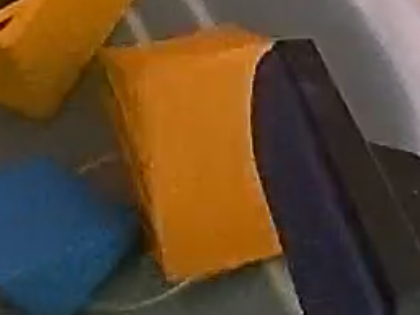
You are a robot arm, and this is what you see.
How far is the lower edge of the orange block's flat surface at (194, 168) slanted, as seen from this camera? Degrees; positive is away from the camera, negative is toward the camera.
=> 6
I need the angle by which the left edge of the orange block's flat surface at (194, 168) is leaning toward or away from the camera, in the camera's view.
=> Toward by 11 deg.
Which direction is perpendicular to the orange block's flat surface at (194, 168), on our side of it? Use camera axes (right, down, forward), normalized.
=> x=0.21, y=0.08, z=-0.97
